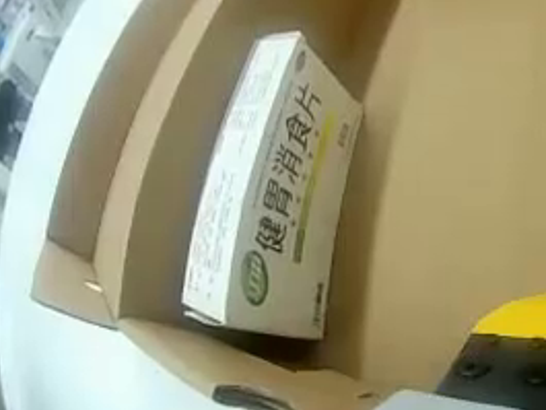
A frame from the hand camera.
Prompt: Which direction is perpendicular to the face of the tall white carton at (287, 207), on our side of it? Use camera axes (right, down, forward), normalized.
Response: [0.72, 0.08, -0.69]

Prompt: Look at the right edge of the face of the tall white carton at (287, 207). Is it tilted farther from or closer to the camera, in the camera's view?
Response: farther from the camera

